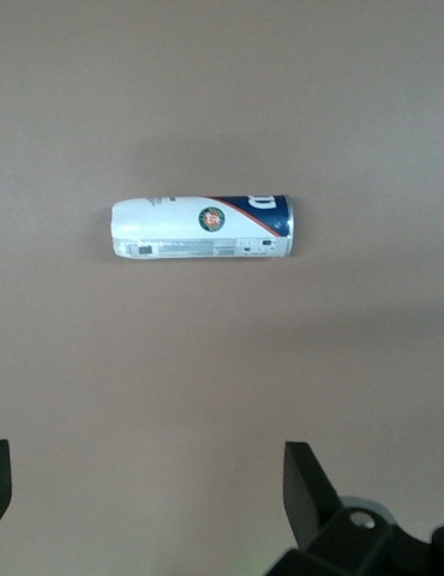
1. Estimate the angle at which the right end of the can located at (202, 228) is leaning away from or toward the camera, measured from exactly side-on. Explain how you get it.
Ends: right (293, 227); left (112, 230)
Axis, left to right (right, down, forward): x=1.00, y=-0.01, z=0.05
Result: 0°
